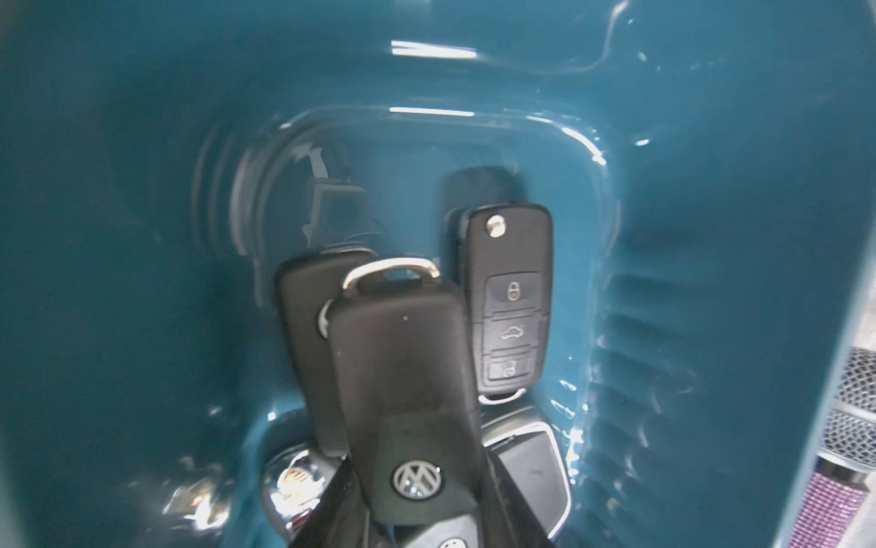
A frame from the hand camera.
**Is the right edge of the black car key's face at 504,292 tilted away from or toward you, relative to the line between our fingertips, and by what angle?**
Away by 8 degrees

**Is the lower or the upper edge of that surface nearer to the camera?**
Upper

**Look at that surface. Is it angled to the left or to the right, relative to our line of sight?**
Right

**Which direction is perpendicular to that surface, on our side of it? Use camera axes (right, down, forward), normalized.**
x=0.18, y=0.22, z=-0.96

